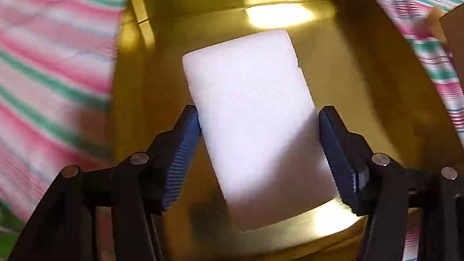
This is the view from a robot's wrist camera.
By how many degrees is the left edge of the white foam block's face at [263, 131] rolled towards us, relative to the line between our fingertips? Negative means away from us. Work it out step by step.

Normal (right, down, forward): x=-0.02, y=0.05, z=-1.00
Line between the fingertips: x=1.00, y=0.02, z=-0.09
Result: 4

